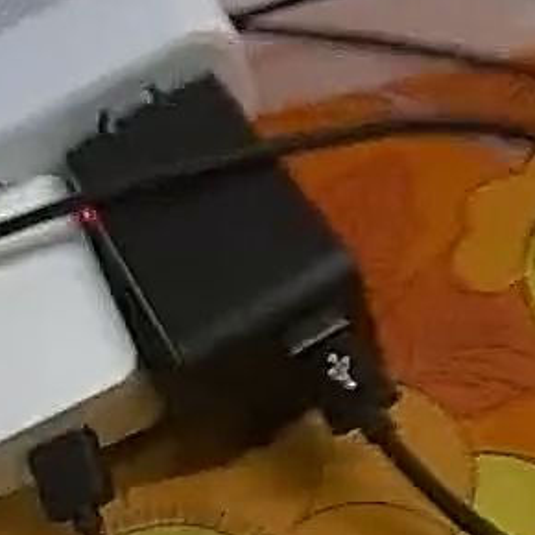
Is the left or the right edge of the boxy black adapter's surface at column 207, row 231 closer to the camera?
right

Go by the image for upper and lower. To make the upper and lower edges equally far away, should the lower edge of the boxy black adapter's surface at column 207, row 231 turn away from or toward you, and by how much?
turn it away from me by 35 degrees

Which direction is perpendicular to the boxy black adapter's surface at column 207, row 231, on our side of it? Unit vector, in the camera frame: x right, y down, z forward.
x=-0.26, y=-0.52, z=-0.81

